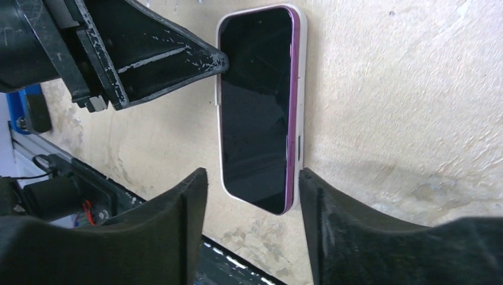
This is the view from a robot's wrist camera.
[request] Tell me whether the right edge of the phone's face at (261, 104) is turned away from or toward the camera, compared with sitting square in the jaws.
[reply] Toward the camera
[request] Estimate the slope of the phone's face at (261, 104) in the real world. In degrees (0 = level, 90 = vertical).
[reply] 3°
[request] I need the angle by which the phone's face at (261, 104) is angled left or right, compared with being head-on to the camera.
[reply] 34° left
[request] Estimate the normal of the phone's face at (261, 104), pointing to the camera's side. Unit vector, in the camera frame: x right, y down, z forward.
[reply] (-0.59, 0.20, -0.78)
